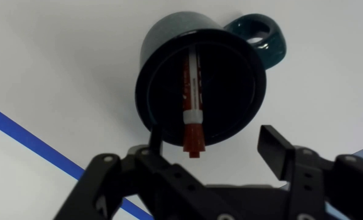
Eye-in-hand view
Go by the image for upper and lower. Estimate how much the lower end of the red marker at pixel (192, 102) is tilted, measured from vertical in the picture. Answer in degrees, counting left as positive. -2
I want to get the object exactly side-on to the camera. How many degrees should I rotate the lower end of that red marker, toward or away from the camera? turn it 13 degrees away from the camera
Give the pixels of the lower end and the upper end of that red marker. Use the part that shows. (194, 157) and (191, 46)
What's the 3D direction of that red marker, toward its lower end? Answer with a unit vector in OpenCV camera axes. [0.02, 0.98, -0.19]
